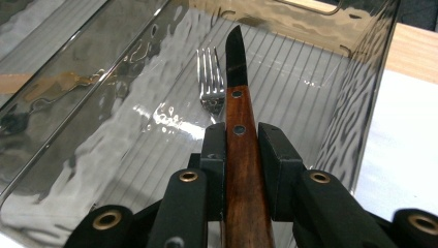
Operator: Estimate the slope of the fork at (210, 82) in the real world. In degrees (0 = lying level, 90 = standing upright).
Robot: 3 degrees
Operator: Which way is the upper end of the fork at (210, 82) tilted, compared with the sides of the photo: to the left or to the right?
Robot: Left
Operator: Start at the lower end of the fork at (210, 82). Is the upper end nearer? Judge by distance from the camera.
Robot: Nope
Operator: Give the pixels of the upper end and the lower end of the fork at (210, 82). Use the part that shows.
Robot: (205, 48) and (215, 114)
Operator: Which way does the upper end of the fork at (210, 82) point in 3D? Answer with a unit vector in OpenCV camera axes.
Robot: [-0.14, -0.89, 0.43]
